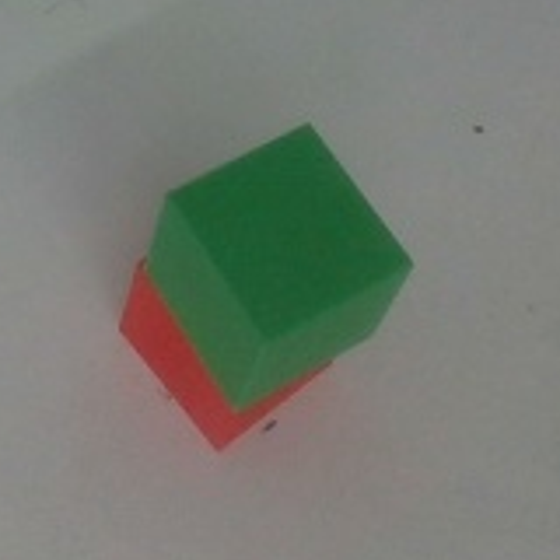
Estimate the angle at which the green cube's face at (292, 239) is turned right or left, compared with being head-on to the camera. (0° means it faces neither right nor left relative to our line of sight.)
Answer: Right by 7 deg
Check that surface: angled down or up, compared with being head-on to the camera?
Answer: Up
